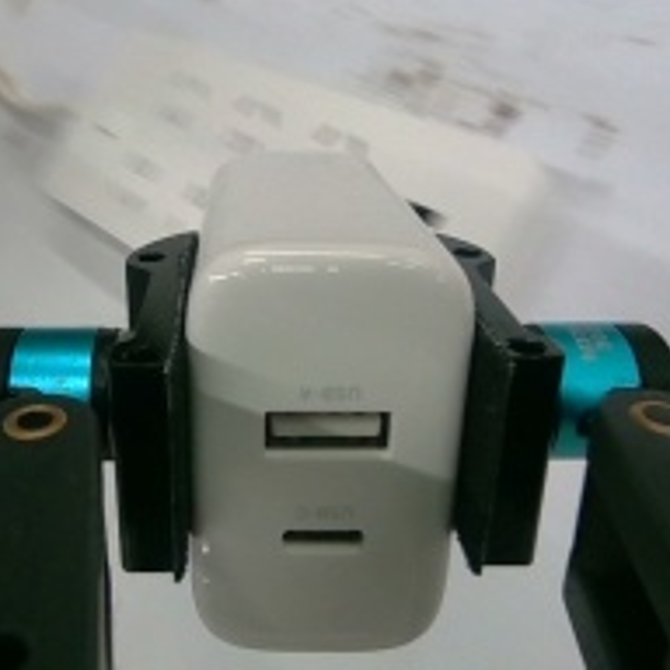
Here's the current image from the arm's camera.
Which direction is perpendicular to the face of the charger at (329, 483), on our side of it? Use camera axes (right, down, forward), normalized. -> x=0.13, y=0.39, z=-0.91
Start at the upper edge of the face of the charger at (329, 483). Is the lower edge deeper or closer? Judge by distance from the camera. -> deeper
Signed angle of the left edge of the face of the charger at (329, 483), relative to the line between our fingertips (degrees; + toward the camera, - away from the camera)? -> -1
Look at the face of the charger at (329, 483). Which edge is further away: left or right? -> the right edge
